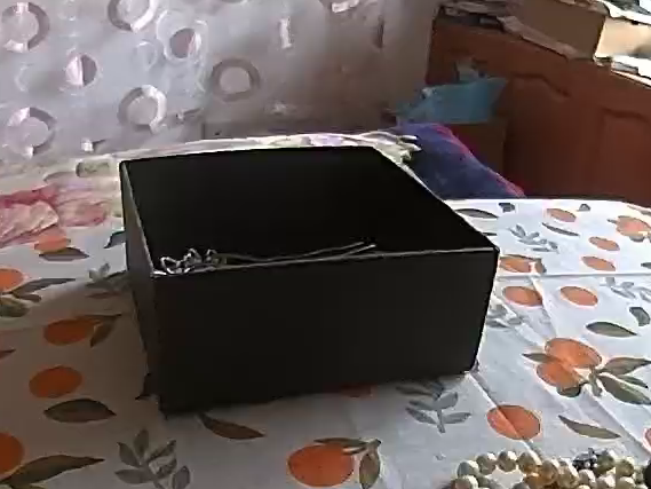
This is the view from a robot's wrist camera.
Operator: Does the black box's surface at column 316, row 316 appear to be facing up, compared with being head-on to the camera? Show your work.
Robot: Normal (right, down, forward): (0.32, 0.42, -0.85)
Result: No.
